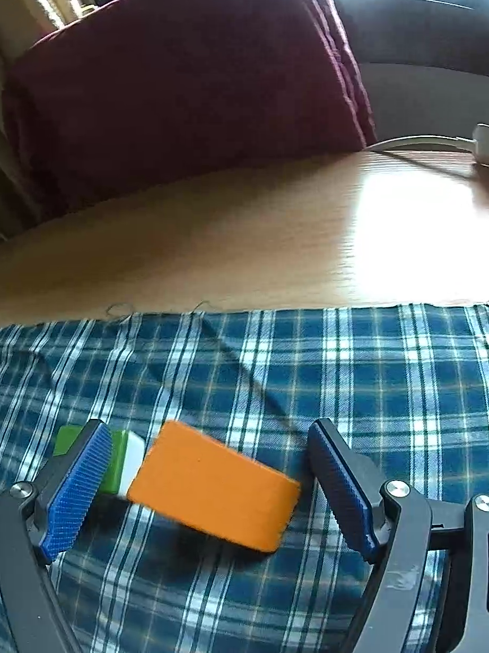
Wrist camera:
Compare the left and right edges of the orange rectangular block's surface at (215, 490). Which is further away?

the right edge

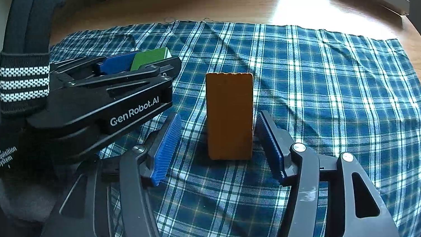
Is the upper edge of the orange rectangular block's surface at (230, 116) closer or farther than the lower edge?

closer

